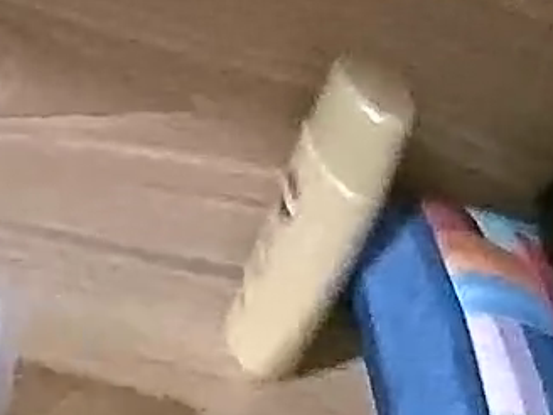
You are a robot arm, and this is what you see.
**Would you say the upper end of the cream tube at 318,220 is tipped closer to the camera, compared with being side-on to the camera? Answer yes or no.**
Yes

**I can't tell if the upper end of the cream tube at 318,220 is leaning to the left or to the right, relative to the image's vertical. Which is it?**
Right

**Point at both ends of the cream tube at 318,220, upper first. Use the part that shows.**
380,64 and 248,373

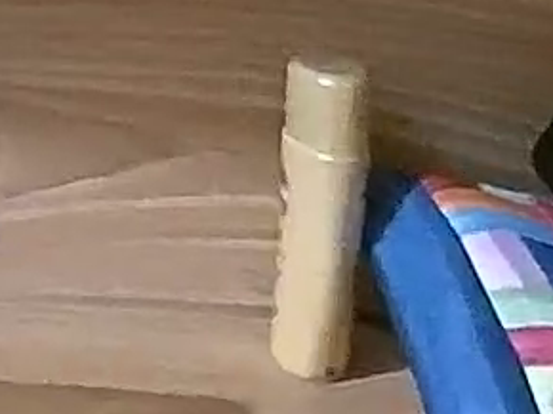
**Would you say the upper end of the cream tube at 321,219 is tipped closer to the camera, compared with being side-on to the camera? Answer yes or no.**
Yes

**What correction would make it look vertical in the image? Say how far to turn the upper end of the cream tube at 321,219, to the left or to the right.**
Turn it left by 3 degrees

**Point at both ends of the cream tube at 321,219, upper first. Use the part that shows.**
326,59 and 309,379

